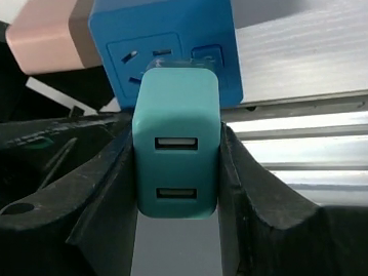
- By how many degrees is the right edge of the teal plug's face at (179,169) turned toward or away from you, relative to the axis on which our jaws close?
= 1 deg away
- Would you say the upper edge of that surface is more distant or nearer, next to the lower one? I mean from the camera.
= nearer
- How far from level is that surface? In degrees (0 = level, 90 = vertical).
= 29 deg
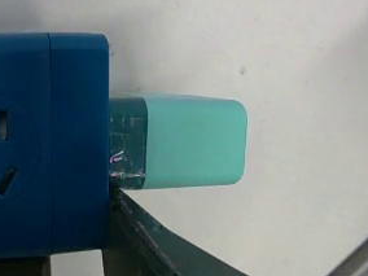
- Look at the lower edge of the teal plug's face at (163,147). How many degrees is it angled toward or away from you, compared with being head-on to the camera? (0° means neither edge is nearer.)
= 3 deg away
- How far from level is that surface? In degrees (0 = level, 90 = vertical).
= 13 deg
